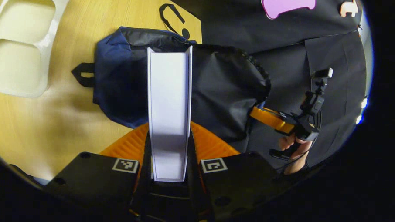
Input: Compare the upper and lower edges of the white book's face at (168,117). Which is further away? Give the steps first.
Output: Normal (right, down, forward): [0.18, 0.33, -0.93]
Result: The lower edge
